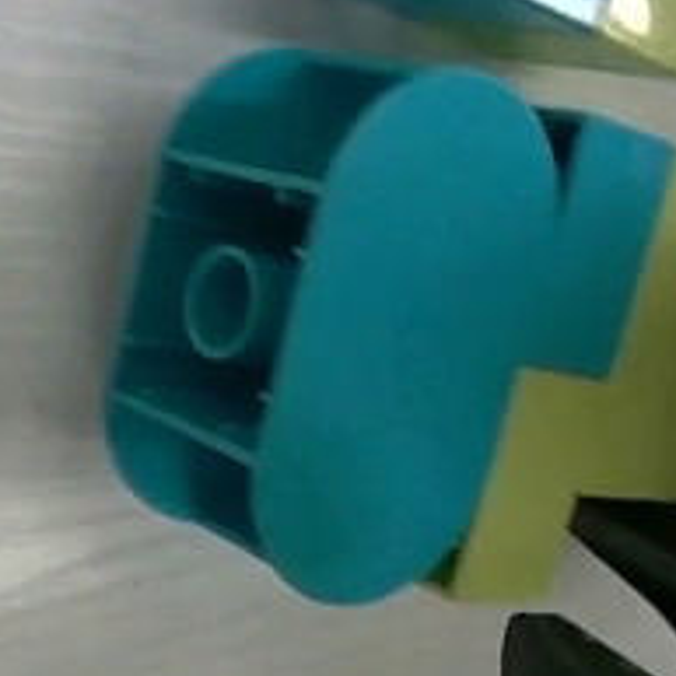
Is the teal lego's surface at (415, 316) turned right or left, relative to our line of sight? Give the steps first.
Normal (right, down, forward): x=0.63, y=0.23, z=-0.74
Result: Right
